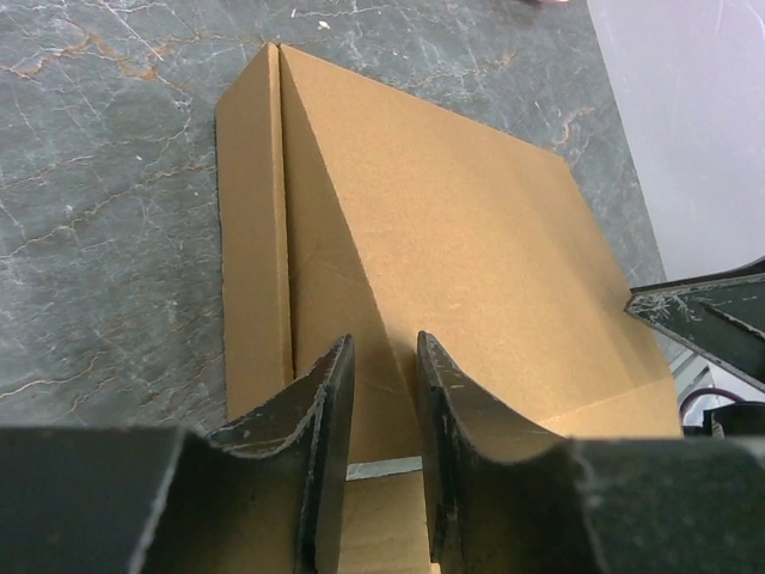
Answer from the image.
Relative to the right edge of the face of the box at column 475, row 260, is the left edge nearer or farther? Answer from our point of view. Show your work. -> Normal (right, down, forward): [0.59, -0.48, -0.65]
Result: Nearer.
